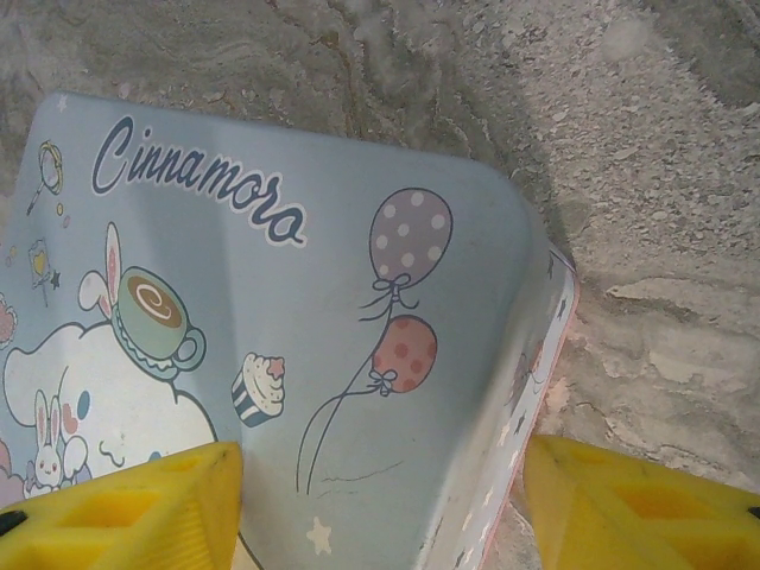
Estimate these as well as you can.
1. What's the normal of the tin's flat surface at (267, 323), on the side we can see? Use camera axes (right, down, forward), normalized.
(-0.48, -0.09, -0.87)
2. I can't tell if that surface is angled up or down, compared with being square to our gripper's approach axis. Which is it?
up
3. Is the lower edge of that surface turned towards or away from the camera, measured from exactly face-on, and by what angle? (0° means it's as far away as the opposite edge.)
towards by 2°
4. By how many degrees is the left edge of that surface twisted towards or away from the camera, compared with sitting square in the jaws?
away by 28°
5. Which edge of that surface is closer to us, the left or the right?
right
